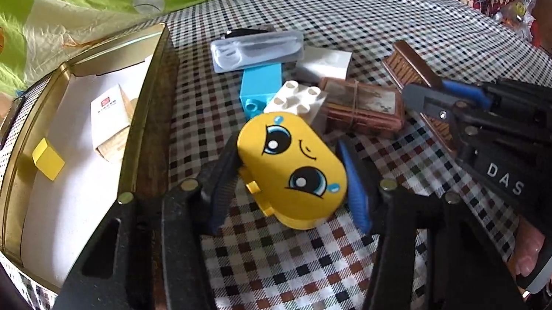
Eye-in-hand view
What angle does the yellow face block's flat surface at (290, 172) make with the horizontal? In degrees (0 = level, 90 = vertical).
6°
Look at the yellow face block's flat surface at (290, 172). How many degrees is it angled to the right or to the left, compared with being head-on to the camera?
left by 3°
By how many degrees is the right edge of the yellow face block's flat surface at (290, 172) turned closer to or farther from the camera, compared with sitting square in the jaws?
closer by 4°
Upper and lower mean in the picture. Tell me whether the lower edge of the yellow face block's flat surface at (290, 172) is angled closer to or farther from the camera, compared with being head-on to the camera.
closer
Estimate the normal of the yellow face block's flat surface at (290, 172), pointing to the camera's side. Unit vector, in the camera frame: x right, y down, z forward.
[-0.10, -0.43, -0.90]
